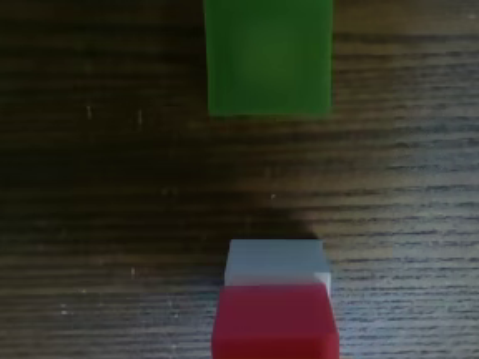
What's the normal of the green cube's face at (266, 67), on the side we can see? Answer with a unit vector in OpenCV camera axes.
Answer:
[-0.03, 0.21, -0.98]
